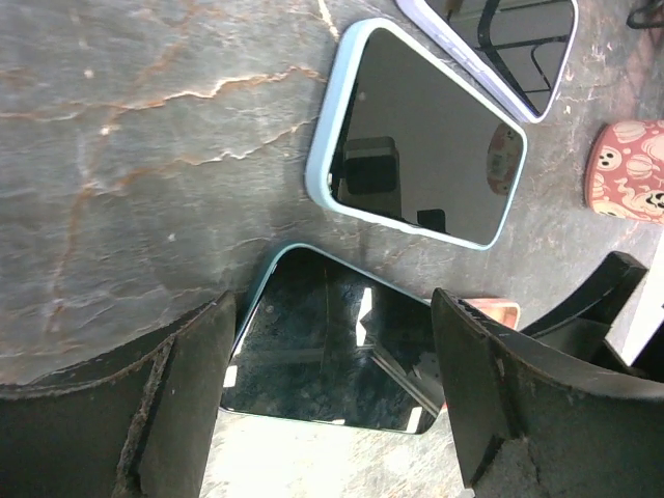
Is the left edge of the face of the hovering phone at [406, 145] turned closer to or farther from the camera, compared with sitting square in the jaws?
Closer to the camera.
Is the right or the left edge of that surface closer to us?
The left edge.
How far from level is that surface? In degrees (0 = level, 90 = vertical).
1 deg.
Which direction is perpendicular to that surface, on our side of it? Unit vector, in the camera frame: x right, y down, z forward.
[0.64, 0.26, -0.73]
